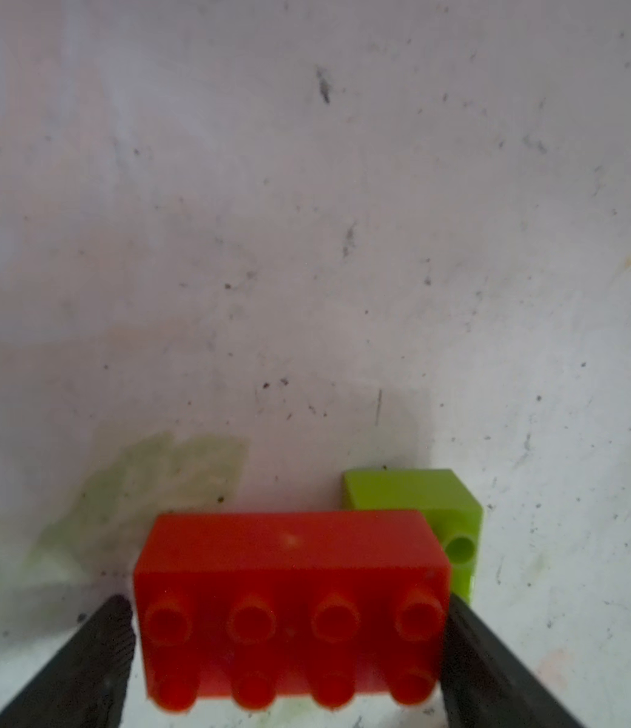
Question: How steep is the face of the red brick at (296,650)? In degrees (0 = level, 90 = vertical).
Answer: 21°

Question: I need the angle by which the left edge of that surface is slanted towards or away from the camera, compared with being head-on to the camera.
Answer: towards the camera by 5°

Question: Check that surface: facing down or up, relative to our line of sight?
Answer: down

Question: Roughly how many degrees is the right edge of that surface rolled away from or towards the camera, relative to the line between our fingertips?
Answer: away from the camera by 3°

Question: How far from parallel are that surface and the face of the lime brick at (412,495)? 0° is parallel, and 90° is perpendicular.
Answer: 81°

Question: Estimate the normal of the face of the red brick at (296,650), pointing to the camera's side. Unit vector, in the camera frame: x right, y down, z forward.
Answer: x=0.12, y=0.12, z=-0.99

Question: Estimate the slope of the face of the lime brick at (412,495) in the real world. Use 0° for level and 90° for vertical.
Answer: 87°

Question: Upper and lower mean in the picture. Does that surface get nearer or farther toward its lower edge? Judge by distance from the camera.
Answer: nearer

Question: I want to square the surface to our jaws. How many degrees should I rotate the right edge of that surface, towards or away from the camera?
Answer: turn it towards the camera by 2°

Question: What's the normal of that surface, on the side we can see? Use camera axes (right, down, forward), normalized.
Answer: x=0.06, y=-0.96, z=-0.27

